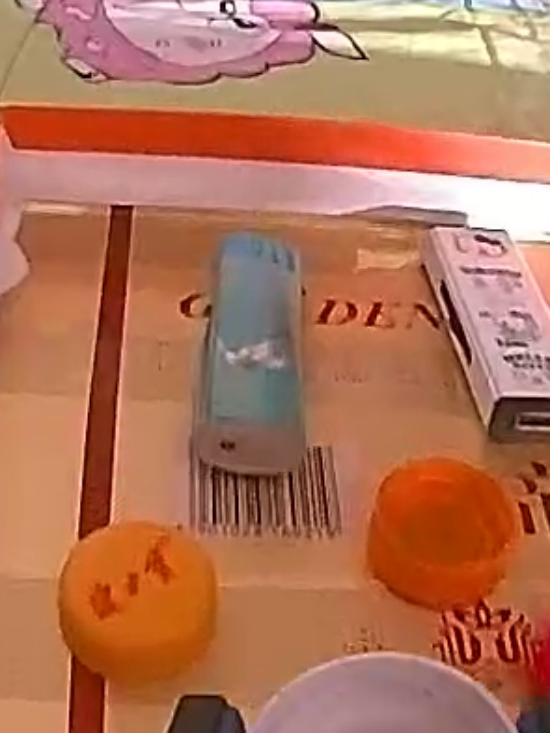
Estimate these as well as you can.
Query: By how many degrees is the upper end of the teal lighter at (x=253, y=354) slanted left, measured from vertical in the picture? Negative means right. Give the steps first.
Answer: Ends: upper (x=259, y=232); lower (x=247, y=476)
Result: -3
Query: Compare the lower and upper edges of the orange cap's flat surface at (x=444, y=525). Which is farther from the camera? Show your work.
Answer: Normal (right, down, forward): [0.19, -0.64, -0.74]
Result: upper
